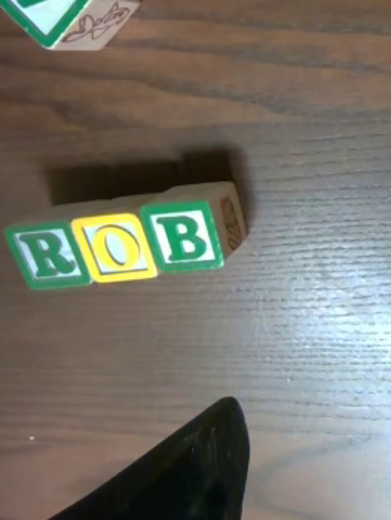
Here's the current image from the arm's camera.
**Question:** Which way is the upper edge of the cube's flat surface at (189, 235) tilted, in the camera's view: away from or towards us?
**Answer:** towards

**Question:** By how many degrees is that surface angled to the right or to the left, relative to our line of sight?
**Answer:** left by 26°

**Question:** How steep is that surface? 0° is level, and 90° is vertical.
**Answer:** 1°

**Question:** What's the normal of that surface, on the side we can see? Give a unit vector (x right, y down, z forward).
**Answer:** [-0.41, 0.39, -0.83]

